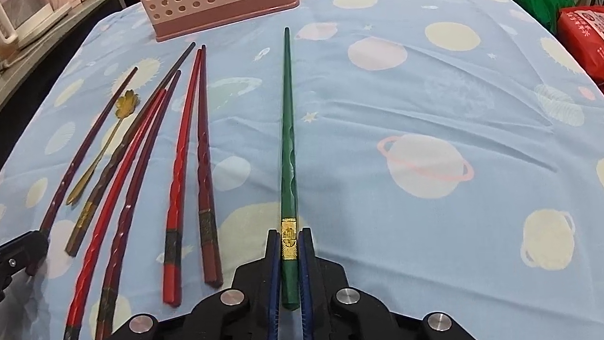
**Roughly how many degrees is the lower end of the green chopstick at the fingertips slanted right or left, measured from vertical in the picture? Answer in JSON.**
{"direction": "right", "degrees": 1}

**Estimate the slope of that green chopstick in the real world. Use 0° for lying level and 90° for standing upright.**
3°.

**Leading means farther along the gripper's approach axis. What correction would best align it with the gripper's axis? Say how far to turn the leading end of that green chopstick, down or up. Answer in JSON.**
{"turn": "down", "degrees": 34}

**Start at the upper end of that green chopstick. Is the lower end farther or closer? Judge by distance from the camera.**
Closer.

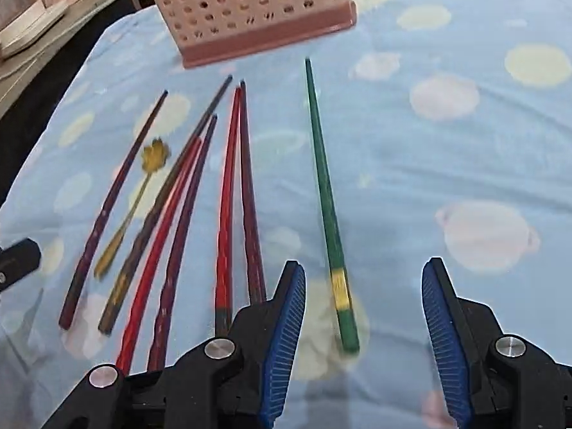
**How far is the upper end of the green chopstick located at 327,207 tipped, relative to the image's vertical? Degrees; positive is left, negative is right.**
9

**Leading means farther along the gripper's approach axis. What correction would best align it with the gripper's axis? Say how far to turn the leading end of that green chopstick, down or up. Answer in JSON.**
{"turn": "down", "degrees": 31}

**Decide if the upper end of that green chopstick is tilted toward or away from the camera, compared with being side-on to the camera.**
Away.

